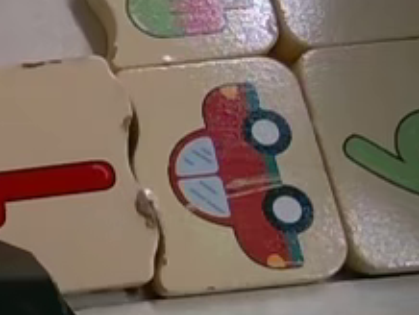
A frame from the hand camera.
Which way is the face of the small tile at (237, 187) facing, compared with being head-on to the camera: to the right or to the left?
Right.

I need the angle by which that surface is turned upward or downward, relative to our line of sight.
21° up.

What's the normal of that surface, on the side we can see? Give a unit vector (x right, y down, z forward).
[0.32, -0.37, -0.87]

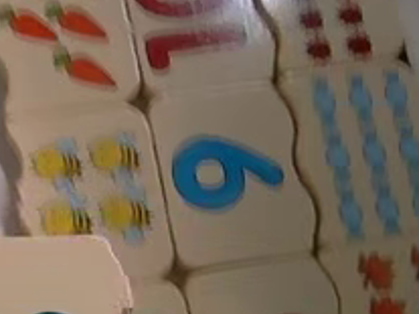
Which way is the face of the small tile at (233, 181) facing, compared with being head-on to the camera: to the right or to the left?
Right.

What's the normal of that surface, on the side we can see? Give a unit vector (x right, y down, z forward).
[0.31, -0.36, -0.88]

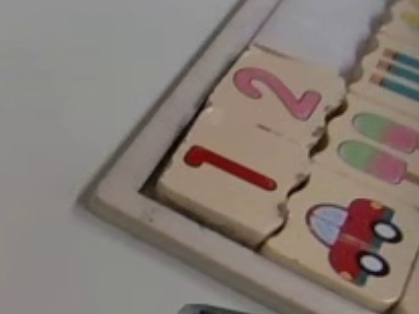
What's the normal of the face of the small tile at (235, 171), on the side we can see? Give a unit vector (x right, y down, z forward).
[0.36, -0.71, -0.60]

